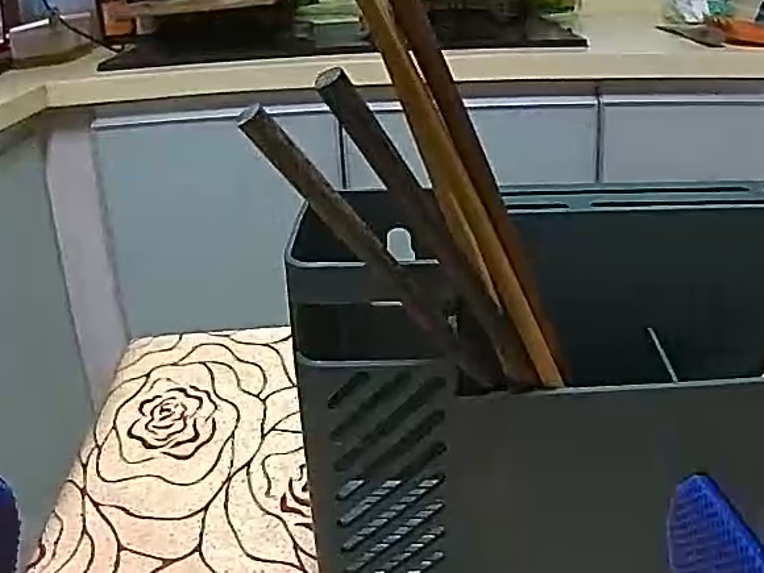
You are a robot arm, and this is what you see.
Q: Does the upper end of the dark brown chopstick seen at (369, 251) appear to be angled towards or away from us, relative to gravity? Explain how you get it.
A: Ends: upper (247, 112); lower (491, 391)
Axis, lower to upper (right, down, forward): x=-0.52, y=-0.59, z=-0.62
Up: x=-0.05, y=-0.91, z=-0.40
Result: towards
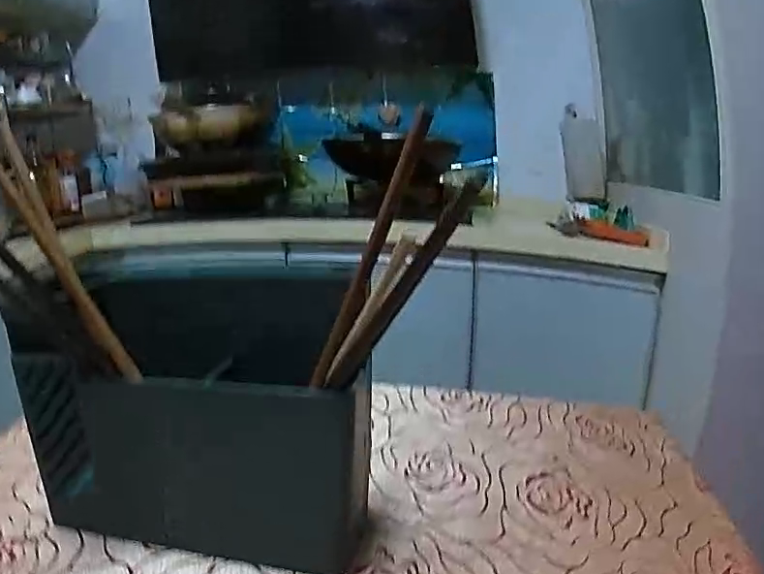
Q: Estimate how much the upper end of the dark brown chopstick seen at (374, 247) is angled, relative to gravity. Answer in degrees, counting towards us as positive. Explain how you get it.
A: Ends: upper (427, 107); lower (315, 388)
Axis, lower to upper (right, down, forward): x=0.39, y=-0.87, z=-0.31
Up: x=0.01, y=-0.98, z=-0.21
Result: 8
